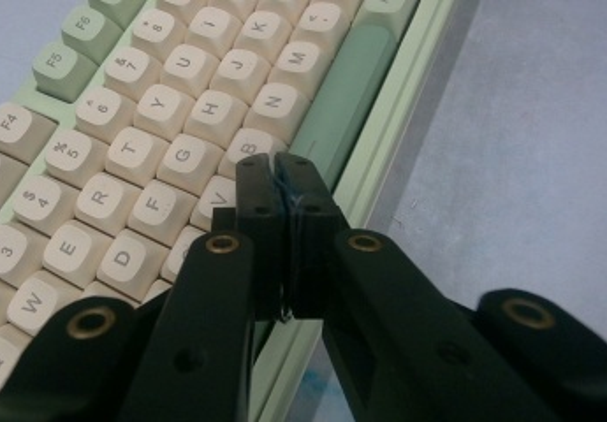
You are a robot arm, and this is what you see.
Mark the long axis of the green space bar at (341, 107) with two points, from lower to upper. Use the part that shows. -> (307, 178) and (379, 26)
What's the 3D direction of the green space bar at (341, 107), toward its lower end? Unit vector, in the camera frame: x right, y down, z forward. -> x=-0.40, y=0.86, z=-0.32
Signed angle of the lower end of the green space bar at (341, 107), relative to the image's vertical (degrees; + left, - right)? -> 25
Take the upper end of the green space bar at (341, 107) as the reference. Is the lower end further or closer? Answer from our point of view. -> closer
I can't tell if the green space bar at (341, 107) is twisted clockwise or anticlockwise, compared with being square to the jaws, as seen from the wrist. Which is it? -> clockwise
